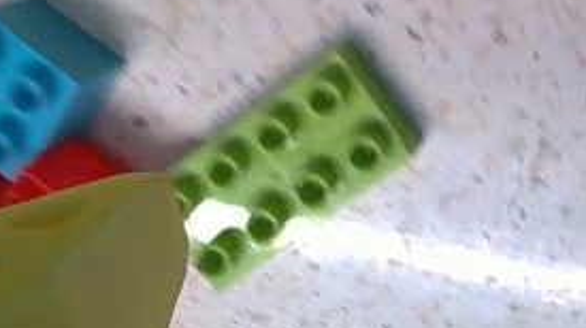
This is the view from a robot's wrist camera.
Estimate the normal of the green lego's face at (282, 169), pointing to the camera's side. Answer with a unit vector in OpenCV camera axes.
x=-0.40, y=0.31, z=-0.86
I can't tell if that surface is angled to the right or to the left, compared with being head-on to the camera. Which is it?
left
